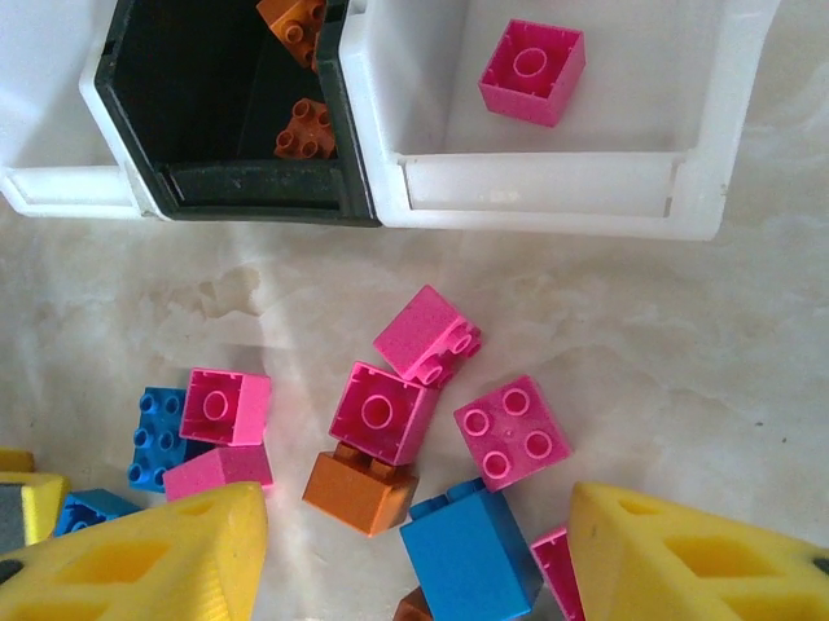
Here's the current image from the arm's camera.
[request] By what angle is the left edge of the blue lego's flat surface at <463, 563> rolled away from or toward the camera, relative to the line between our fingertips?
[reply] away by 21°
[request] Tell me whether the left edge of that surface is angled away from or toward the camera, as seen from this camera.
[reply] away
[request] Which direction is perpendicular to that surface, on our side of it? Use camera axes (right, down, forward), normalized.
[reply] x=-0.37, y=-0.22, z=-0.91
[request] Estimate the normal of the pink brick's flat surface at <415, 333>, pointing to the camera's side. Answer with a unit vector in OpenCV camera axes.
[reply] x=-0.37, y=-0.21, z=-0.91
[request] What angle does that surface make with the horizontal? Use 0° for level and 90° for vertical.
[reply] 0°
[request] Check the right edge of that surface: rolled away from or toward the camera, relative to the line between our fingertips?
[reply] toward
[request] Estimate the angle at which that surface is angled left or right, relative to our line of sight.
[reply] left by 22°
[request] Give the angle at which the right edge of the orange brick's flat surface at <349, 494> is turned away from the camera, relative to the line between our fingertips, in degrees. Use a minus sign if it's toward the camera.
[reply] -21
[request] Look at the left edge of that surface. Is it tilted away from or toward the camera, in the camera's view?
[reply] away
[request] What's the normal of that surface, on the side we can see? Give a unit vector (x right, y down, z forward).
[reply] x=-0.36, y=-0.21, z=-0.91
